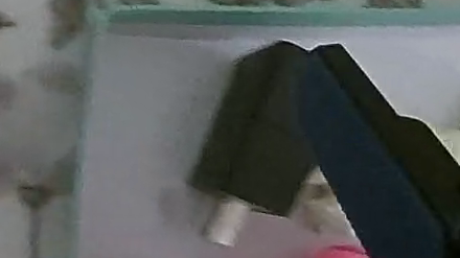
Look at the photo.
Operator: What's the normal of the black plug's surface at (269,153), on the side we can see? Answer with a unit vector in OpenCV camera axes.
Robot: [0.34, 0.03, -0.94]
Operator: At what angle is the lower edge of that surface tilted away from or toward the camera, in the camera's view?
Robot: away by 4°
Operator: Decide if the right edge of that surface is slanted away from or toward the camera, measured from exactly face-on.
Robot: away
